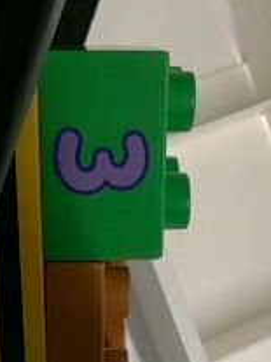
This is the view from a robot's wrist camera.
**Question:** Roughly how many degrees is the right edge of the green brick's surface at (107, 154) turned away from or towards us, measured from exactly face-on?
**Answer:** 2 degrees away from us

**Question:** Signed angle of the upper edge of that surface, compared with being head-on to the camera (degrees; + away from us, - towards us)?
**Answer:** -8

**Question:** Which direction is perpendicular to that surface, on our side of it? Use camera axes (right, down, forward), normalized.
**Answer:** x=0.08, y=0.17, z=-0.98

